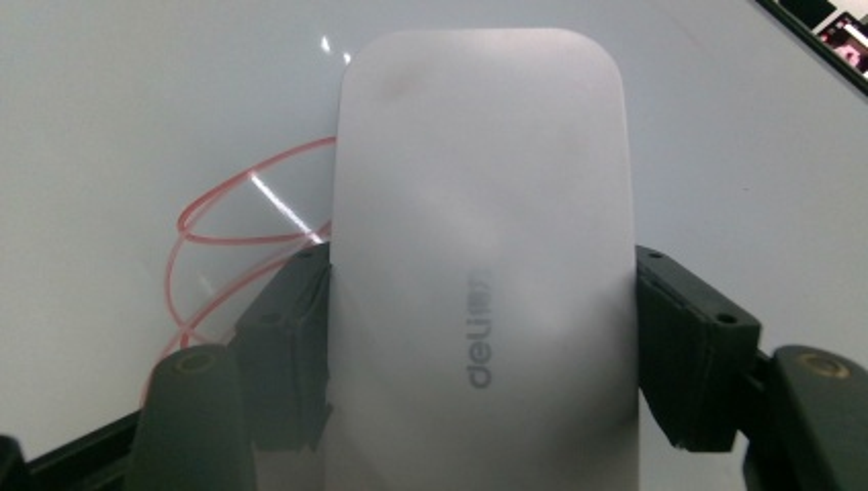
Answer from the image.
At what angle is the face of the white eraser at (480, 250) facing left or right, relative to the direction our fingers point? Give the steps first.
Normal (right, down, forward): [-0.03, -0.16, -0.99]
Fingers: [-0.01, -0.31, 0.95]
Result: 3° left
